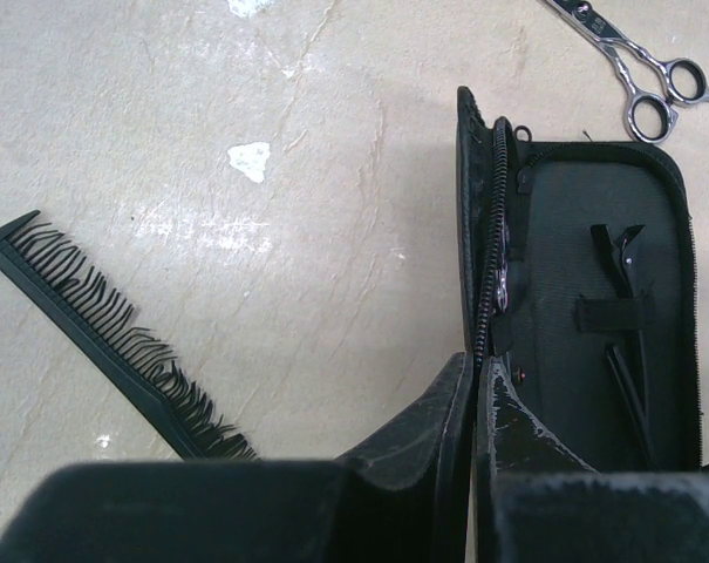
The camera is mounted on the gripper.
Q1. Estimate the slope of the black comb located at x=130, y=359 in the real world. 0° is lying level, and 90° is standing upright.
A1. 0 deg.

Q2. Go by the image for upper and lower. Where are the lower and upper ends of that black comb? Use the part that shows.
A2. x=236, y=472 and x=2, y=224

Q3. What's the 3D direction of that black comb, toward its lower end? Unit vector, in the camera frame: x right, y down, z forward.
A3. (0.62, 0.79, -0.02)

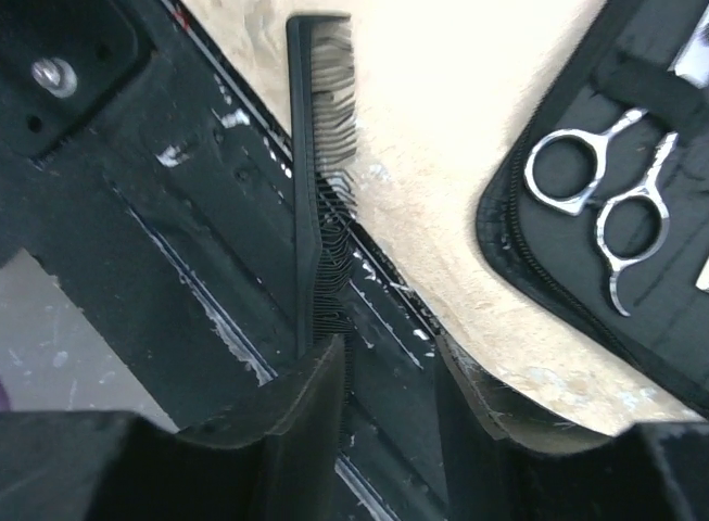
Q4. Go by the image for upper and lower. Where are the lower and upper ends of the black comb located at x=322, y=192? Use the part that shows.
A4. x=319, y=354 and x=325, y=13

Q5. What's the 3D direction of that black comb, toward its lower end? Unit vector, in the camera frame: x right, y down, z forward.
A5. (-0.02, 0.99, 0.10)

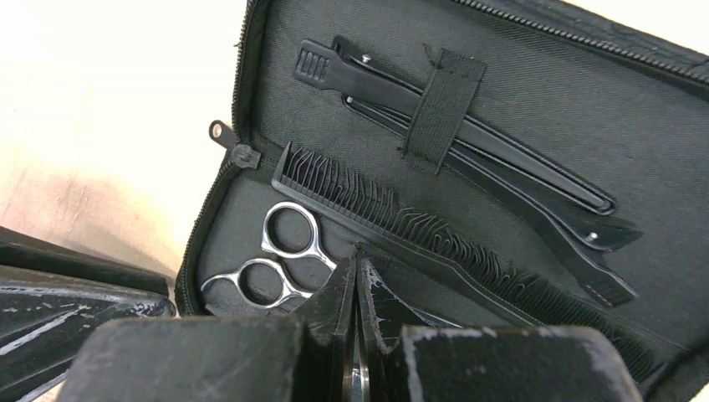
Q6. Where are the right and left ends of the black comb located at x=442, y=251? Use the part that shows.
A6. x=656, y=365 and x=277, y=162

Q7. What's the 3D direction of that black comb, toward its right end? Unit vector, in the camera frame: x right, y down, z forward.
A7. (0.87, 0.46, -0.18)

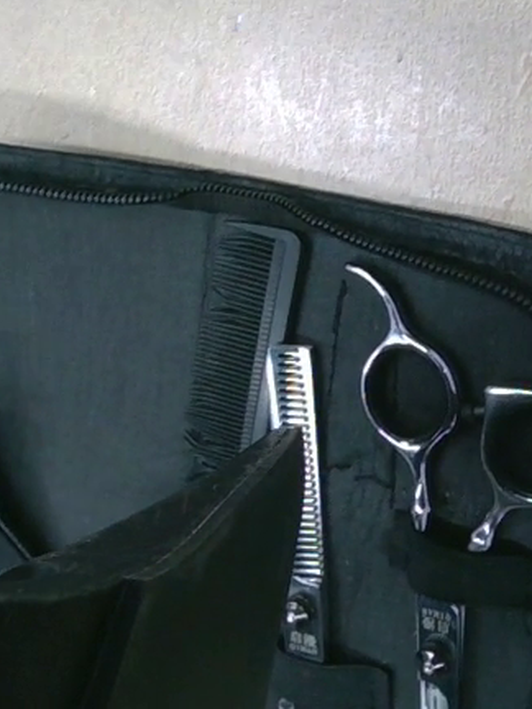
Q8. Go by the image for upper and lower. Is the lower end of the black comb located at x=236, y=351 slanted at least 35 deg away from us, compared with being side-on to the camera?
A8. No.

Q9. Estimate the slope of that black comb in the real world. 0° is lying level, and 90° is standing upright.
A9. 2 deg.

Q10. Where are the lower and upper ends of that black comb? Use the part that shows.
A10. x=203, y=481 and x=269, y=226

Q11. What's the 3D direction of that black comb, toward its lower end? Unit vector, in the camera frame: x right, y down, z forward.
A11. (-0.23, 0.89, 0.39)

